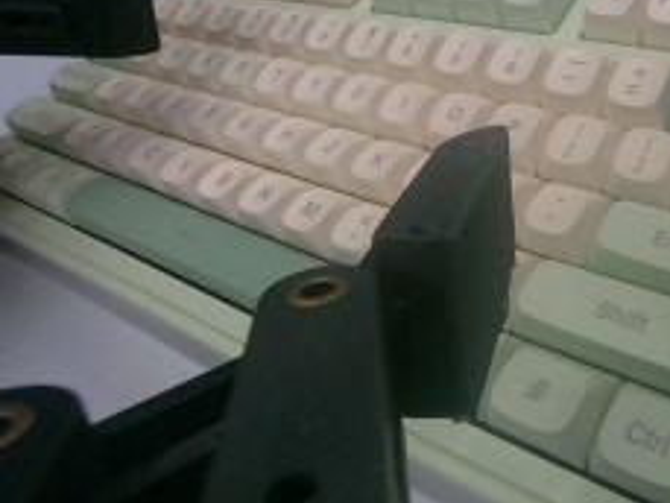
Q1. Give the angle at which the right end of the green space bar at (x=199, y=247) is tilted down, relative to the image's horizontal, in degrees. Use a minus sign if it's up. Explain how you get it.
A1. Ends: right (x=309, y=288); left (x=70, y=199)
Result: 20

